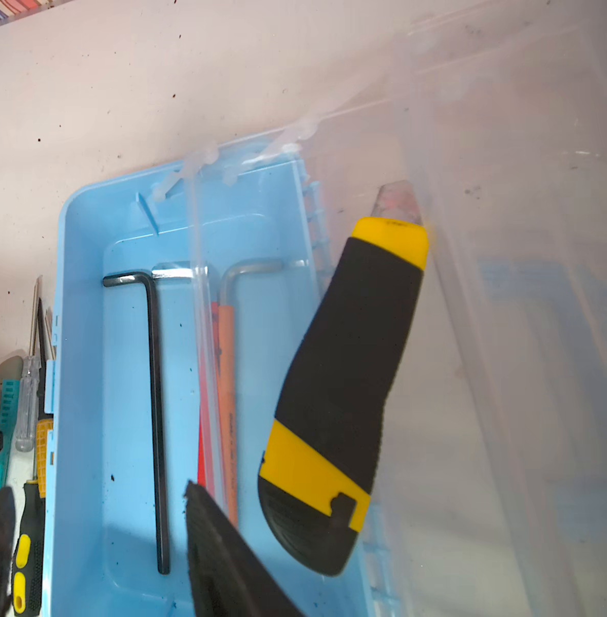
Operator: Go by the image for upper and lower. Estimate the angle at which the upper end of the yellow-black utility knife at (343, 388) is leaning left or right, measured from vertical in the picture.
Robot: 17° right
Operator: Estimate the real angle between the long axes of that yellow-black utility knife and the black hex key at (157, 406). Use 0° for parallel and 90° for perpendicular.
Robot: 25°
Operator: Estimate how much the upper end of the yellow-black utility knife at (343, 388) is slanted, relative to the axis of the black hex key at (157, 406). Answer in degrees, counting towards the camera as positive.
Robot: -8
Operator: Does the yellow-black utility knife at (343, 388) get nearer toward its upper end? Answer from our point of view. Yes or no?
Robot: no
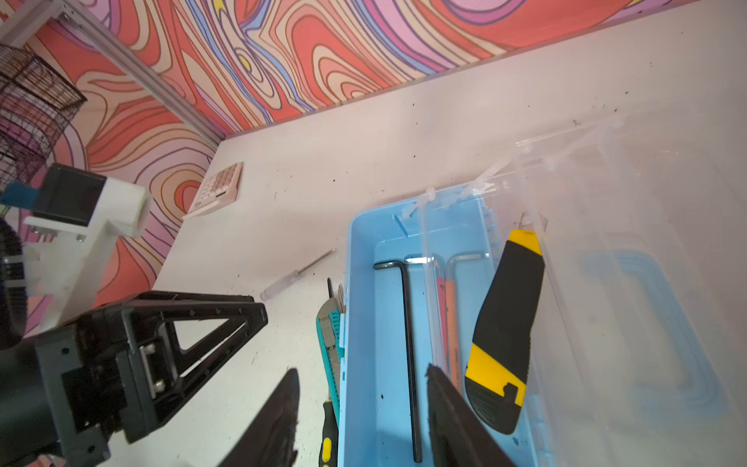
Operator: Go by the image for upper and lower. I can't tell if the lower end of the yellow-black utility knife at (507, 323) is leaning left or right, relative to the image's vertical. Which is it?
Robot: left
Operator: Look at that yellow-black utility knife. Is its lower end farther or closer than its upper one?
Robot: closer
